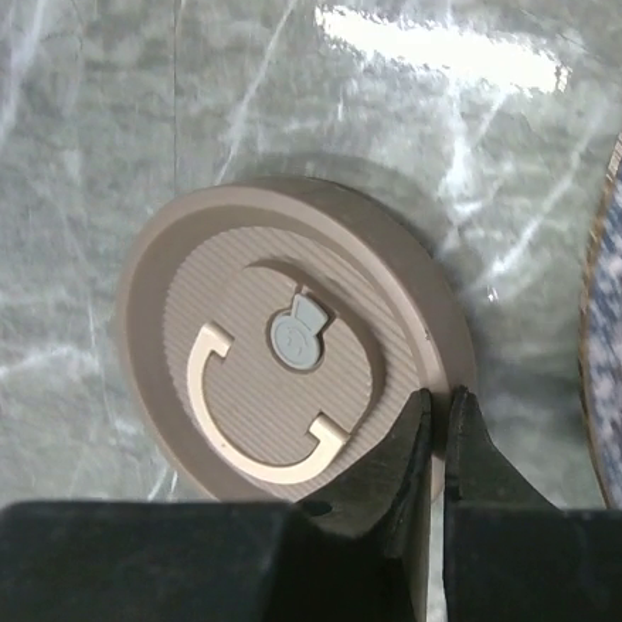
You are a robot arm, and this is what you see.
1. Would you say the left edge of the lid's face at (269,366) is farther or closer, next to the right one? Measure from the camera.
Farther.
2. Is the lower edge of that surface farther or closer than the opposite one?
Farther.
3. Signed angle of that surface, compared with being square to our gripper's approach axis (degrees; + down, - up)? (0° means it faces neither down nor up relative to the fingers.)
-32
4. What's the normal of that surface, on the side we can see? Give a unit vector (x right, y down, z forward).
x=-0.57, y=0.26, z=-0.78
